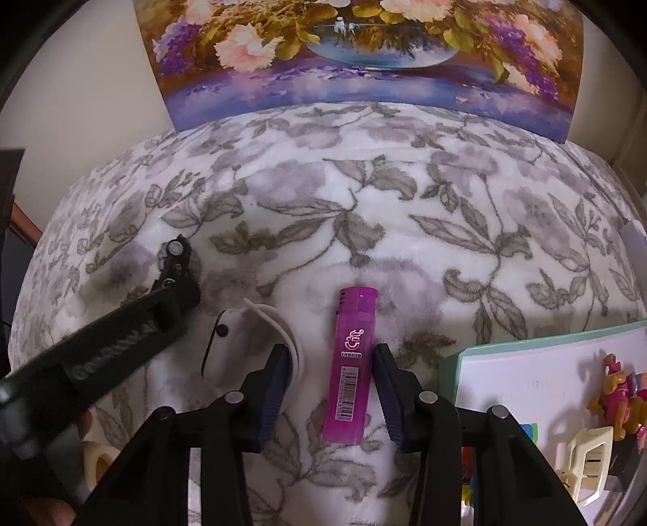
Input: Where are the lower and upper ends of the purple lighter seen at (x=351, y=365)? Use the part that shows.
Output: (x=341, y=443) and (x=358, y=286)
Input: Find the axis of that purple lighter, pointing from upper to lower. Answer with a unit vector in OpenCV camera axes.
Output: [-0.13, 0.87, -0.47]
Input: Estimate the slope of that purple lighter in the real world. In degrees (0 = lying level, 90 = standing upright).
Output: 0°
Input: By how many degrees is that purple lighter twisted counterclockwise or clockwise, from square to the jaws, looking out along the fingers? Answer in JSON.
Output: {"direction": "clockwise", "degrees": 9}
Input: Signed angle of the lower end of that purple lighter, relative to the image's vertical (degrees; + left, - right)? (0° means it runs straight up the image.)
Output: 6
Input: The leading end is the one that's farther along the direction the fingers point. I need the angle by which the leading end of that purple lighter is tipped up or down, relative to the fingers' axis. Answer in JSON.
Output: {"direction": "up", "degrees": 52}
